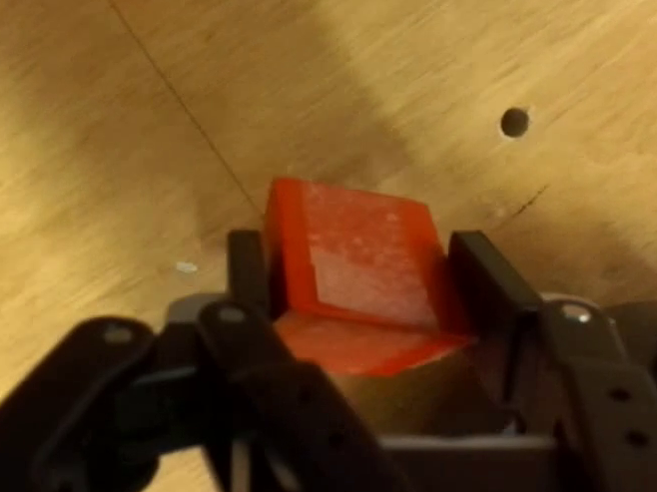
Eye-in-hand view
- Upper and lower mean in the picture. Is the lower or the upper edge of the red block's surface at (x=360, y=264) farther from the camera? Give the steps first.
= Normal (right, down, forward): [0.28, -0.70, -0.66]
Result: The upper edge.
